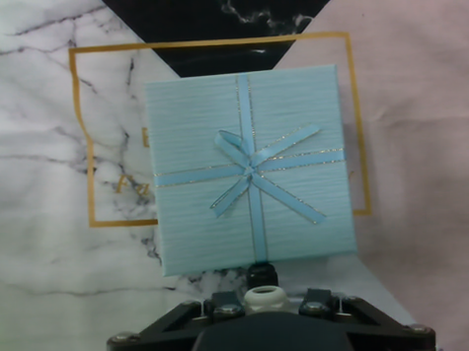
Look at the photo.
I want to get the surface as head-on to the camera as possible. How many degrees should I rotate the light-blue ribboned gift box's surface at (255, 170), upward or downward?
Turn it down by 3°
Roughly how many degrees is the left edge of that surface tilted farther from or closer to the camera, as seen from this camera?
Farther by 1°
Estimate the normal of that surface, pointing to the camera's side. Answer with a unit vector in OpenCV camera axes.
x=-0.06, y=-0.04, z=-1.00
